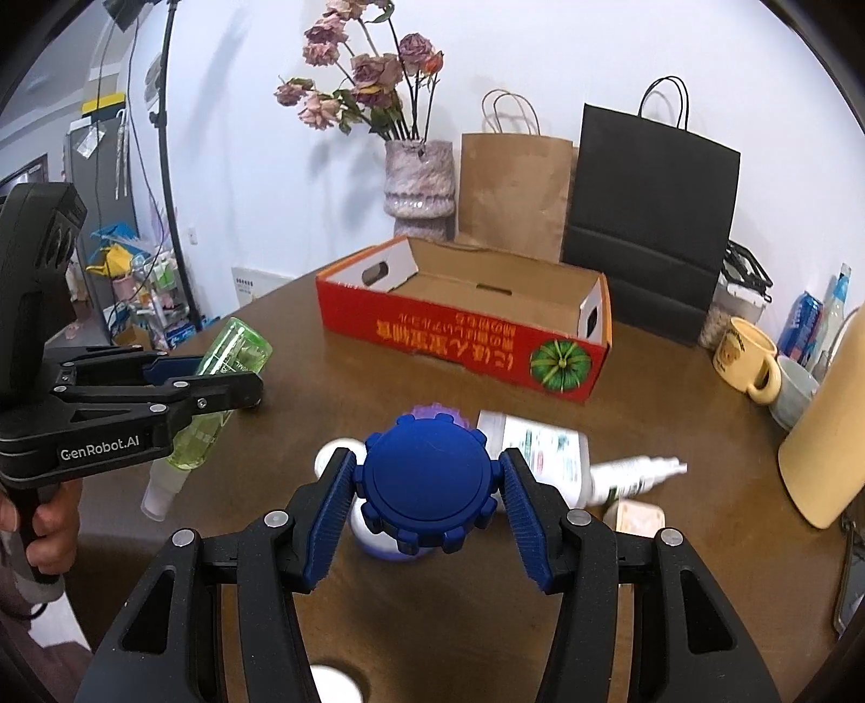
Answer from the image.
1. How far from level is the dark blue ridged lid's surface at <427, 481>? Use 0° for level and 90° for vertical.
14°.
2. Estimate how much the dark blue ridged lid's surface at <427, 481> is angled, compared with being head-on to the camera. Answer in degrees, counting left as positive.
0
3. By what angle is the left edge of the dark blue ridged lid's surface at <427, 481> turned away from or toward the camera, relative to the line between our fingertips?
0°.
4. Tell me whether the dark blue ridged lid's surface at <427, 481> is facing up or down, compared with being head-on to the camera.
Up.
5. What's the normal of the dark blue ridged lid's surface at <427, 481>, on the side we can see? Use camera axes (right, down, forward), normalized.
[0.02, -0.67, -0.74]
